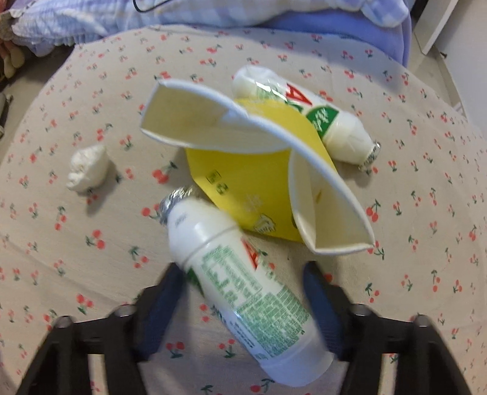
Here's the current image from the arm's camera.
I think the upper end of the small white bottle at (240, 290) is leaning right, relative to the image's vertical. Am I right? no
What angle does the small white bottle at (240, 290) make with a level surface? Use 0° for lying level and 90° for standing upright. 1°
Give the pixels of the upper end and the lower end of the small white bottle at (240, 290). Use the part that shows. (173, 191) and (315, 379)
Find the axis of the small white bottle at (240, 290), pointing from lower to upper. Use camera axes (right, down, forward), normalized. x=-0.59, y=-0.75, z=0.30
